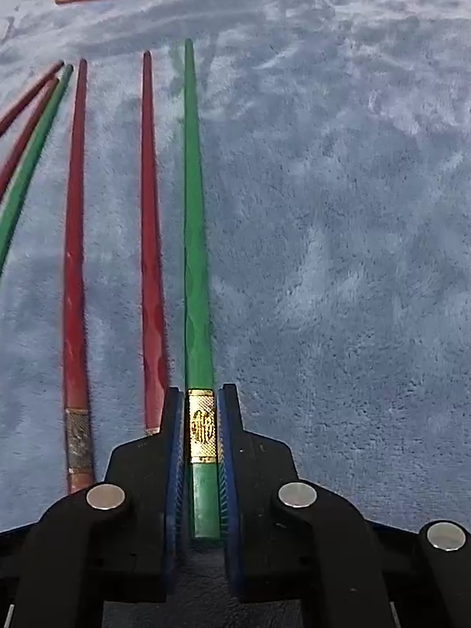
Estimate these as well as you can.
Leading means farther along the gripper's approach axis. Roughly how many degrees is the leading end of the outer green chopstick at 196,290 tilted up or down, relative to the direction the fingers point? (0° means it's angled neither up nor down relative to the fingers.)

up by 40 degrees

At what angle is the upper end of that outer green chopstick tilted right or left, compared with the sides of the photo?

left by 2 degrees

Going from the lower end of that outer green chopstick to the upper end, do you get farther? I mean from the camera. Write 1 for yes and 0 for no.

1

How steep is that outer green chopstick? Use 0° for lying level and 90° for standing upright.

3 degrees

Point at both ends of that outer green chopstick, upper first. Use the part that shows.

188,39 and 205,540

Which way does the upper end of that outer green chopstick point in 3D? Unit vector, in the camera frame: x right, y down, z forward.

x=-0.07, y=-0.85, z=0.52

